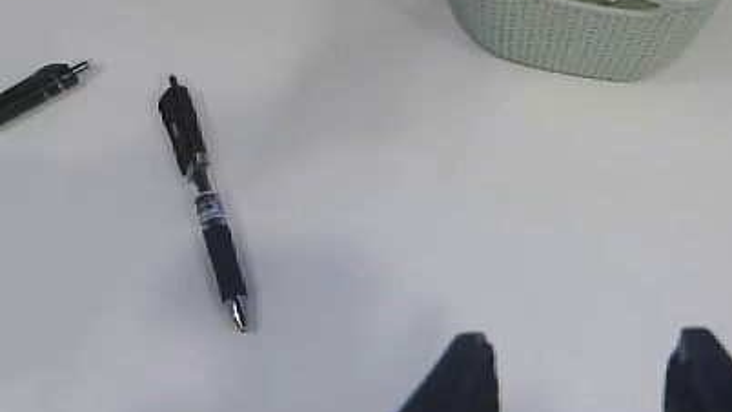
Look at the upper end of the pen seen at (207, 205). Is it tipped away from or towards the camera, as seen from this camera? away from the camera
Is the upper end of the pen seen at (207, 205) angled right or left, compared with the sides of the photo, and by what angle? left by 17°
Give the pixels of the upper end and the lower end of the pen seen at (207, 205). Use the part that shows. (167, 77) and (245, 330)
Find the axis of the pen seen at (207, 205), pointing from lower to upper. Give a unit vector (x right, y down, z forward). x=-0.32, y=-0.83, z=0.46
